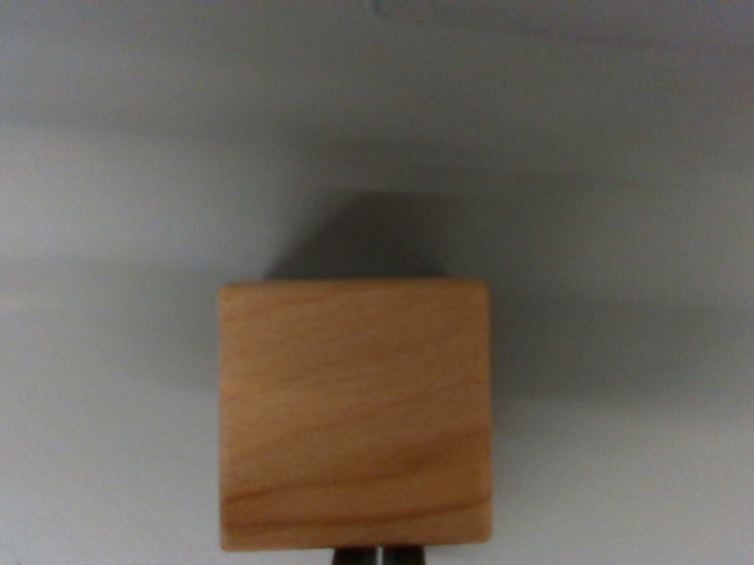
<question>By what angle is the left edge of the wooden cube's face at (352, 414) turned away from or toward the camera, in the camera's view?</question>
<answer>2° away from the camera.</answer>
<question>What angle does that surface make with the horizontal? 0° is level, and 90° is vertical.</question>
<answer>5°.</answer>
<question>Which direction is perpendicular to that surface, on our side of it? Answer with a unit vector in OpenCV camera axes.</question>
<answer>[0.00, -0.01, -1.00]</answer>
